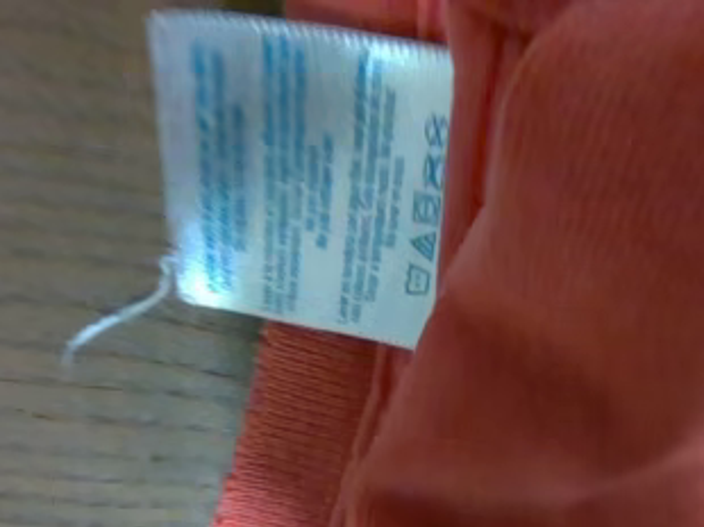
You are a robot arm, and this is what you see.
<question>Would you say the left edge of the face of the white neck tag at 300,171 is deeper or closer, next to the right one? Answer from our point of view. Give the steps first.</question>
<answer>Normal (right, down, forward): (-0.21, 0.15, -0.97)
Result: Deeper</answer>
